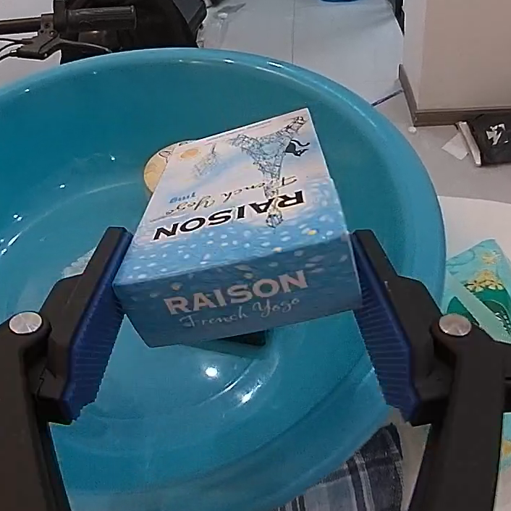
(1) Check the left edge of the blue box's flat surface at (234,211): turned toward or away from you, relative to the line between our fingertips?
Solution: Away
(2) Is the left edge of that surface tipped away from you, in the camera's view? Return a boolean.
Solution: True
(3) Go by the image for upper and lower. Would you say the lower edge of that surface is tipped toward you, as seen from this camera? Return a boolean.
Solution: True
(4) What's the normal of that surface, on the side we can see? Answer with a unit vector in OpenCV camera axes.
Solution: (-0.24, -0.76, -0.60)
